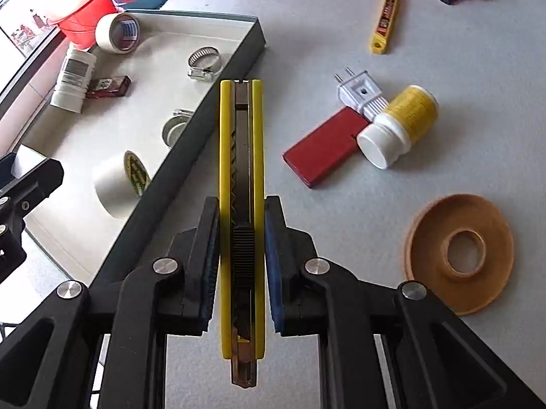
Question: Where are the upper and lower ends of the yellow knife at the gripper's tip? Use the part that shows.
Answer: (239,79) and (244,387)

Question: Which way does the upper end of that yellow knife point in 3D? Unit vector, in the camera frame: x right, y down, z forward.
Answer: (-0.03, -1.00, 0.00)

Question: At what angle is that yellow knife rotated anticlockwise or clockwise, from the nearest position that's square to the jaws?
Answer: 1° anticlockwise

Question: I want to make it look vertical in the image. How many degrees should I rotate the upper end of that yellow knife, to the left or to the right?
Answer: turn it 1° right

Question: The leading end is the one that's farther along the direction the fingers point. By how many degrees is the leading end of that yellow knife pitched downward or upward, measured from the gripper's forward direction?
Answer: 61° up

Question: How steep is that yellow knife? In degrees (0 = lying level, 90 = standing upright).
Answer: 20°

